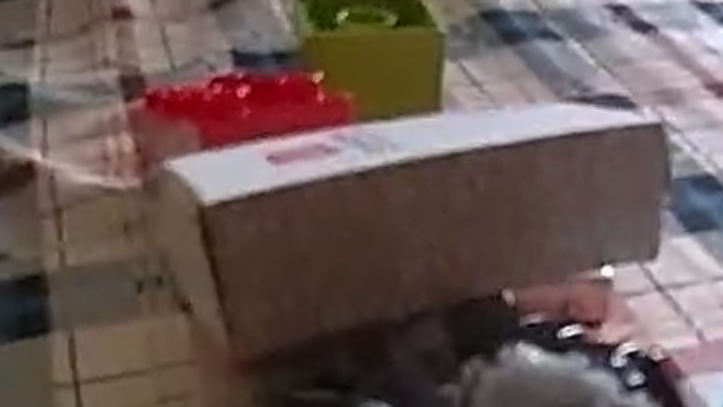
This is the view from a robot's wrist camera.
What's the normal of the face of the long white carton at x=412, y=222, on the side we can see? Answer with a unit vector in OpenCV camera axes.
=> (0.33, 0.20, -0.92)
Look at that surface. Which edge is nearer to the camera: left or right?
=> The left edge.
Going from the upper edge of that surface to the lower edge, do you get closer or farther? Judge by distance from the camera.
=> Farther.
